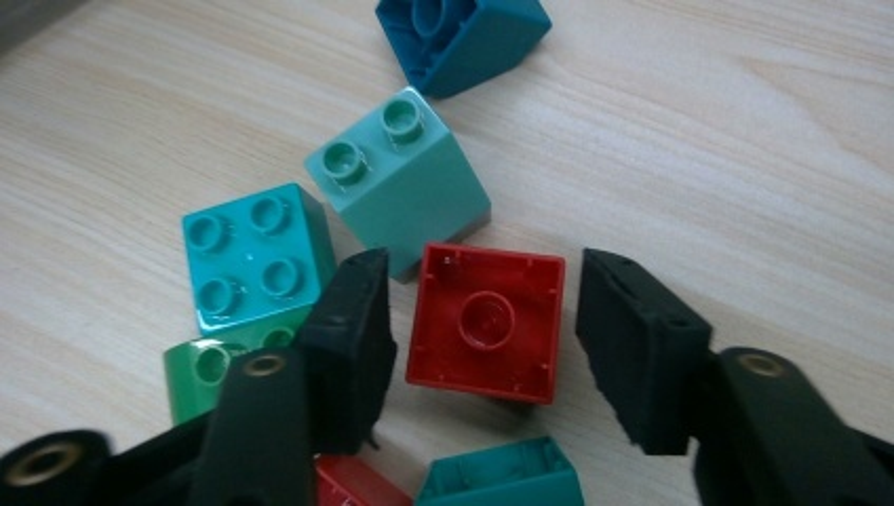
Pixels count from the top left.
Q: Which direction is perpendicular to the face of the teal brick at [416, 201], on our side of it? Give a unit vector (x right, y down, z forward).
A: (0.35, 0.47, -0.81)
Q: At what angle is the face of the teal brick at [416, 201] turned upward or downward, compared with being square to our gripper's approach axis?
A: Downward by 12 degrees
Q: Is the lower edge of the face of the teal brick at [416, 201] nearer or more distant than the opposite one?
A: More distant
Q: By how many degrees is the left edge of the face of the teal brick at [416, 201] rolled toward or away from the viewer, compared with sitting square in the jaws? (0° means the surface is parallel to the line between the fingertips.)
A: Toward the viewer by 20 degrees
